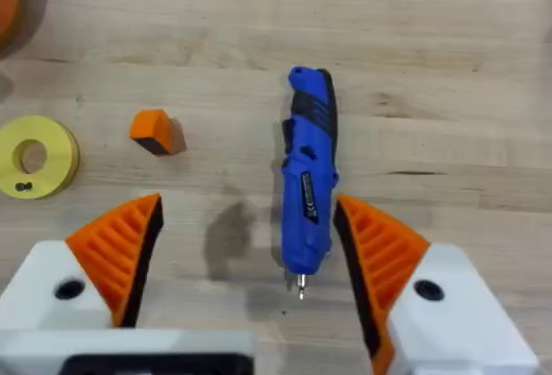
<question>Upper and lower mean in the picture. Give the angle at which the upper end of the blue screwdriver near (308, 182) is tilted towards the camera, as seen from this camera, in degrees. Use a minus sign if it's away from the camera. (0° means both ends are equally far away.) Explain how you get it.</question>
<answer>Ends: upper (316, 67); lower (300, 298)
Axis, lower to upper (right, down, forward): [0.08, -0.99, 0.14]
Result: -10</answer>
